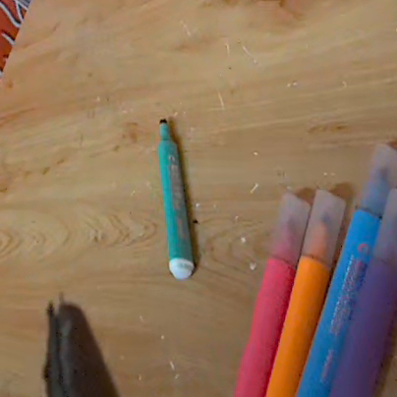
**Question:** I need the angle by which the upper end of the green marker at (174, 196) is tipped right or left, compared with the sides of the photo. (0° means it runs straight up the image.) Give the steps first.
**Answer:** Ends: upper (164, 119); lower (185, 279)
Result: Left by 7 deg

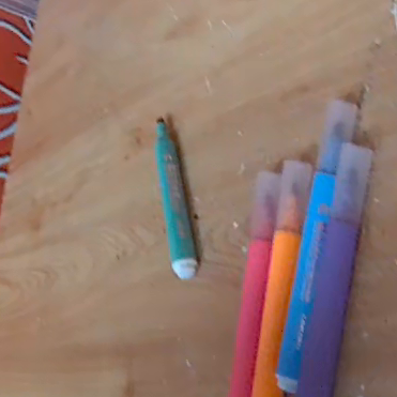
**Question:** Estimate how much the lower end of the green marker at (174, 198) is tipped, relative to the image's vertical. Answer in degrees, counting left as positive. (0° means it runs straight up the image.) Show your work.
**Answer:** Ends: lower (188, 279); upper (161, 119)
Result: -9

